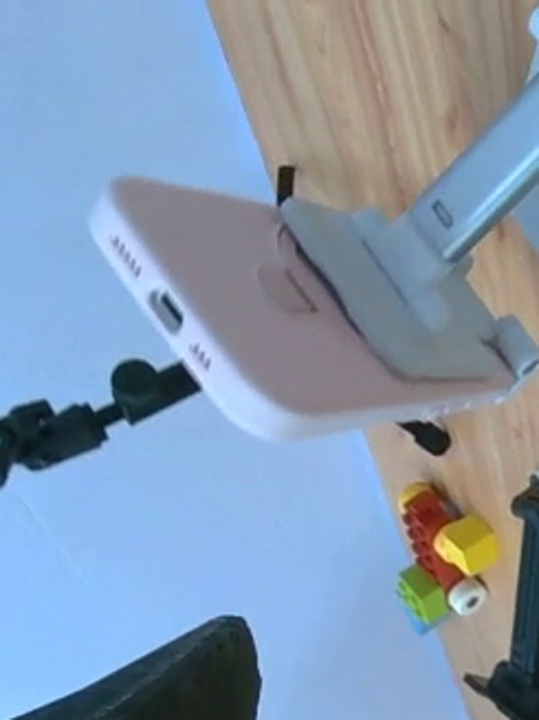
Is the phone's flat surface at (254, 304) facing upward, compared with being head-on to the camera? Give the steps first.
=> Normal (right, down, forward): (0.53, -0.65, -0.55)
Result: Yes.
